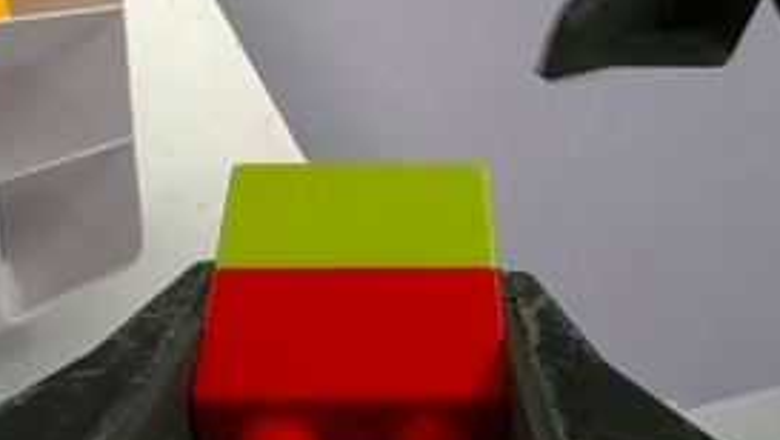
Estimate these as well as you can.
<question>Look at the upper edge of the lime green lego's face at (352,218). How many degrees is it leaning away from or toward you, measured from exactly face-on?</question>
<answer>49 deg away</answer>
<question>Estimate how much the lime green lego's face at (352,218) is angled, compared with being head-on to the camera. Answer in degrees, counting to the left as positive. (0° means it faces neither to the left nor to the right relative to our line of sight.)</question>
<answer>3</answer>
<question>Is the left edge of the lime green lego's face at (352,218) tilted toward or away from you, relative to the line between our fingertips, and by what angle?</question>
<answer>0 deg</answer>
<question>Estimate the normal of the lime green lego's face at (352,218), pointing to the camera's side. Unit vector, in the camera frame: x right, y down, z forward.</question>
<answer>[-0.01, -0.75, -0.66]</answer>
